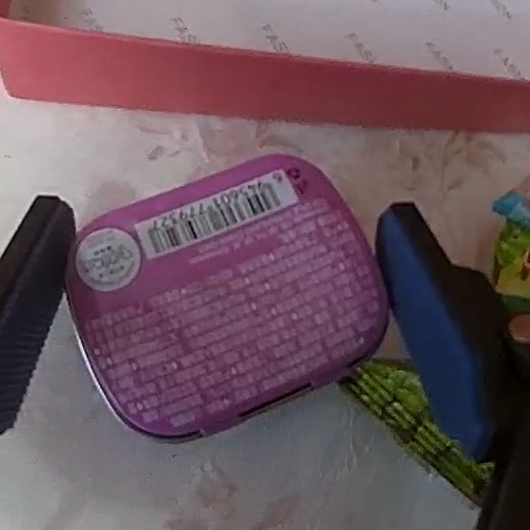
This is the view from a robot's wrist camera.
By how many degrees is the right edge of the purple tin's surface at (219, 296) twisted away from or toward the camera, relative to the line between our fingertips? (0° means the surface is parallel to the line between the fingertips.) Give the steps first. Normal (right, down, forward): (0.10, -0.19, -0.98)
Line between the fingertips: (1.00, -0.01, 0.09)
Result: away from the camera by 1°
